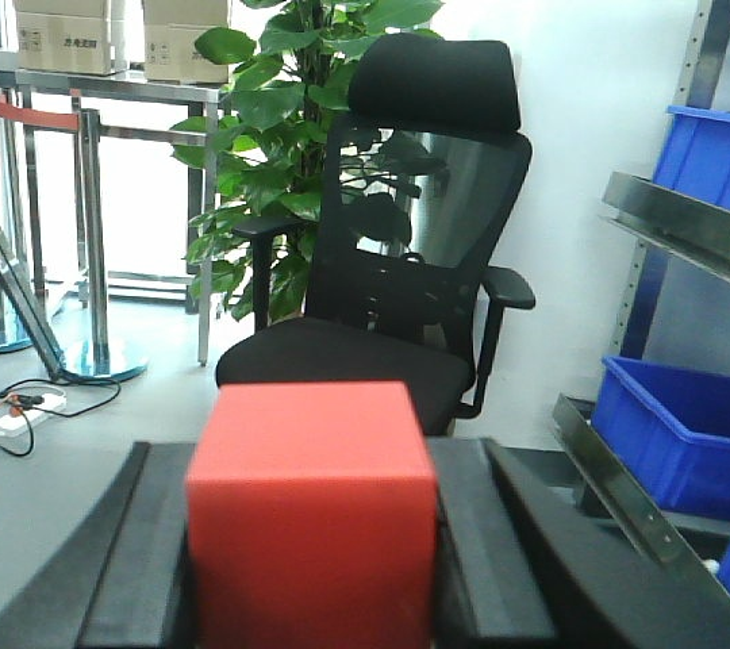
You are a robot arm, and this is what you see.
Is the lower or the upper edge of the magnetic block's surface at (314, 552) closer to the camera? upper
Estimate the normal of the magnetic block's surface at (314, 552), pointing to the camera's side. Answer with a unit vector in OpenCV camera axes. [0.10, 0.31, -0.95]
